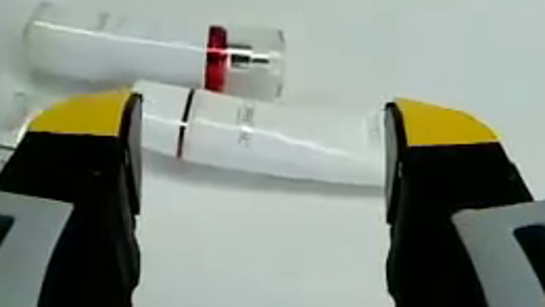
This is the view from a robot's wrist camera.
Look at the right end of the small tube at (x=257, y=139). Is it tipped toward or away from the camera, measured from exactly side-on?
Away from the camera
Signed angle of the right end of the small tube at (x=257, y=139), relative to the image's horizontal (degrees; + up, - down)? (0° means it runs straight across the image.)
-10
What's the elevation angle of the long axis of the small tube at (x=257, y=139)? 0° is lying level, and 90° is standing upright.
5°
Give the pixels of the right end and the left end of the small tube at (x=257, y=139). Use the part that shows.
(x=388, y=154) and (x=128, y=110)
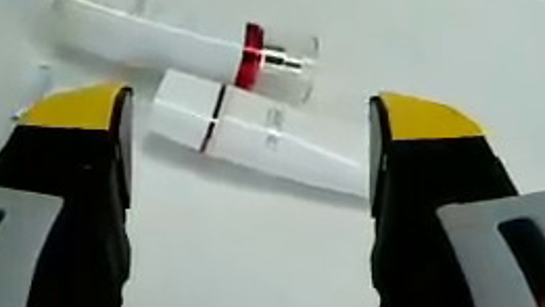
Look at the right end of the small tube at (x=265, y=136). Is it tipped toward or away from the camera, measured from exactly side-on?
Away from the camera
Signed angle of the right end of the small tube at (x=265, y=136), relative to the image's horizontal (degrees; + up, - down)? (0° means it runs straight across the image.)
-18
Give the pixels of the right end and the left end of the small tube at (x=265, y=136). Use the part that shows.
(x=378, y=167) and (x=155, y=96)
